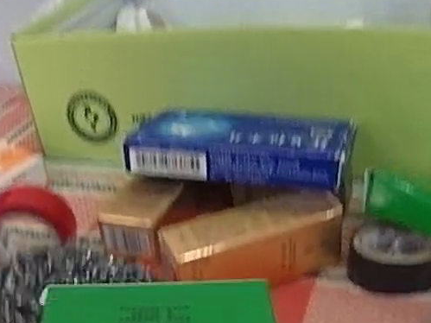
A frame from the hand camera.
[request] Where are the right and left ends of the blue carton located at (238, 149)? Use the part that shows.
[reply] (352, 157) and (123, 143)
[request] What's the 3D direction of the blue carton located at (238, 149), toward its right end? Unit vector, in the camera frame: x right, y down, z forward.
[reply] (0.94, 0.06, -0.33)
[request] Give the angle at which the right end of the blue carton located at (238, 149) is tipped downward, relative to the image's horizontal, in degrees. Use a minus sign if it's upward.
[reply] 4
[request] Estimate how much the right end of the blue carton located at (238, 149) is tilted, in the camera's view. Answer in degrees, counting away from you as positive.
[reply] -18
